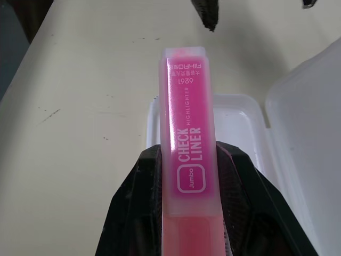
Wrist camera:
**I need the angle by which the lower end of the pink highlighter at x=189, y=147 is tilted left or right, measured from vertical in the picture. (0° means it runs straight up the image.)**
Right by 2 deg

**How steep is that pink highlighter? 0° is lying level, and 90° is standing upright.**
18 deg

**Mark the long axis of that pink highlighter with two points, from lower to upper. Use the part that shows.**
x=193, y=255 and x=185, y=47

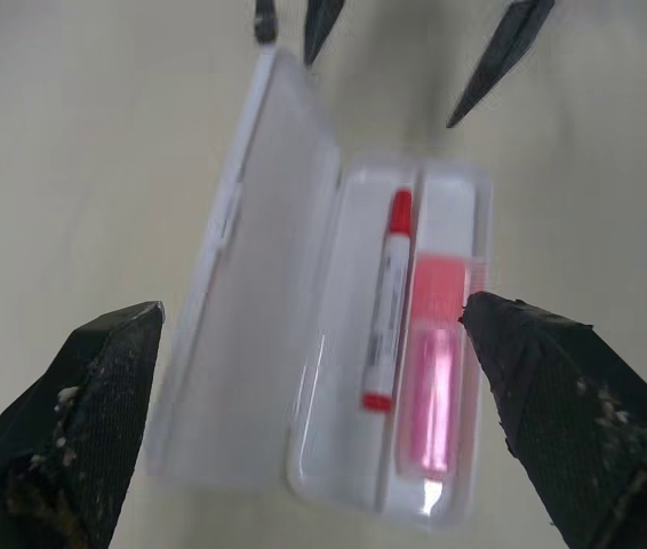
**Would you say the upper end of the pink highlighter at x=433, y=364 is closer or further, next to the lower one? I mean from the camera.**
Further

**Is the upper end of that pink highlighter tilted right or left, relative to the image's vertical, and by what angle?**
Right by 3 deg

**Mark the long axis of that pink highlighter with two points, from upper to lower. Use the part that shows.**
x=438, y=257 and x=427, y=478

